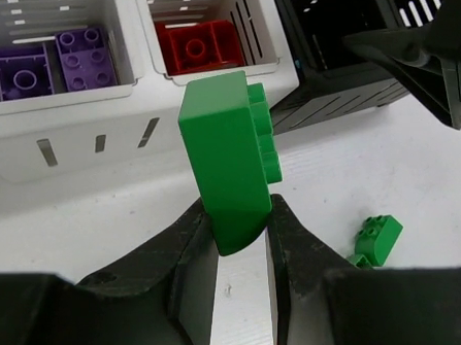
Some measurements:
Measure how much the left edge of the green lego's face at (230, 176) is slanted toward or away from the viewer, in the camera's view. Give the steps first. Normal (right, down, forward): x=-0.02, y=0.52, z=-0.85
Result: Away by 2 degrees.
